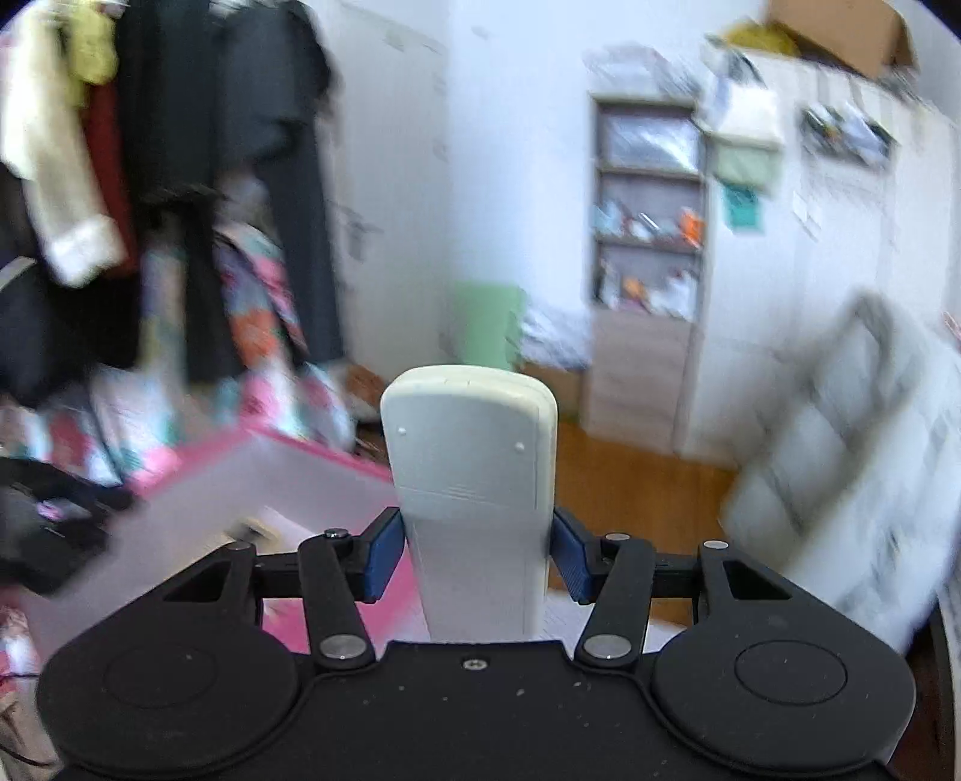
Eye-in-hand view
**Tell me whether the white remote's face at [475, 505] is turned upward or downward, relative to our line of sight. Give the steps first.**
Normal (right, down, forward): [-0.23, 0.37, -0.90]
Result: Downward

